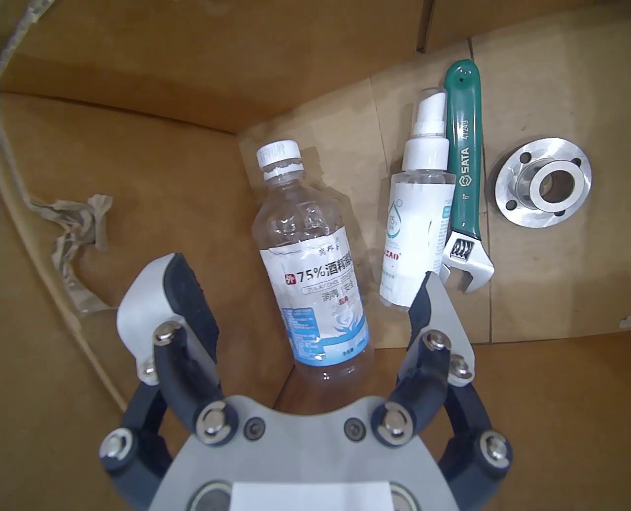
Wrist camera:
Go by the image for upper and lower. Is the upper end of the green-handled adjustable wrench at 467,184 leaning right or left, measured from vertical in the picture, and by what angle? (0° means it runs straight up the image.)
Left by 1 degree
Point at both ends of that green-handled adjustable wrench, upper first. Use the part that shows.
462,59 and 464,292
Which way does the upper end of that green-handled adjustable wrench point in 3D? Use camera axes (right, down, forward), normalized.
[-0.15, -0.96, -0.25]
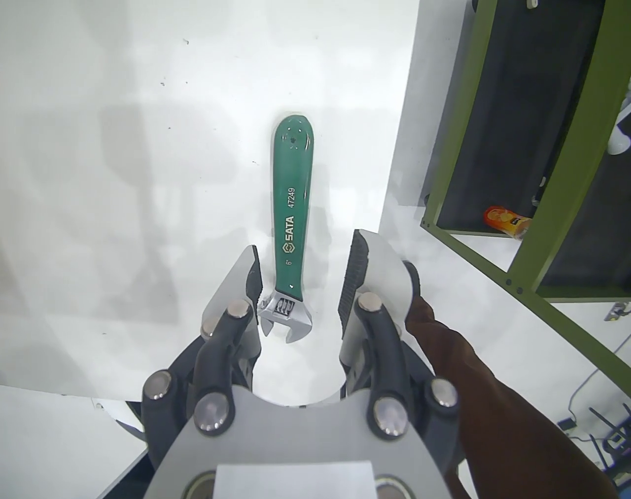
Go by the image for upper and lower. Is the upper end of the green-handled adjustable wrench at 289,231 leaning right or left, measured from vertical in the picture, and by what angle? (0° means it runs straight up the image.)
Right by 3 degrees
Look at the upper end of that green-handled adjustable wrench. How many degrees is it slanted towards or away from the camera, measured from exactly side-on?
Towards by 28 degrees
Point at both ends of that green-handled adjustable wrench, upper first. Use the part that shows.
295,114 and 283,342
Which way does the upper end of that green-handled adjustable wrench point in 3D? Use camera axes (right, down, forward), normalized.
[0.10, -0.89, -0.44]
